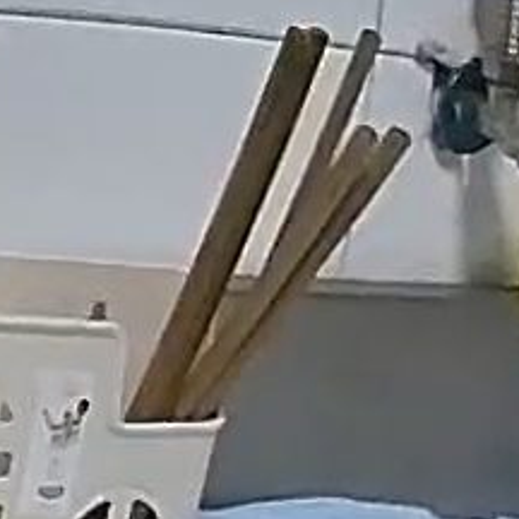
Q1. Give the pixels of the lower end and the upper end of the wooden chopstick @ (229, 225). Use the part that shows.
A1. (141, 425) and (310, 24)

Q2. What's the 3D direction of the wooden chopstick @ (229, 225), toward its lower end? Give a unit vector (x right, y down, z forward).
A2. (-0.40, 0.85, 0.34)

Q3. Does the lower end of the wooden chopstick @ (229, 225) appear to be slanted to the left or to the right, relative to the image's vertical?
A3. Left.

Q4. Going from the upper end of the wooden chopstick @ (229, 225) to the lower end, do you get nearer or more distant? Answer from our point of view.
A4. More distant.

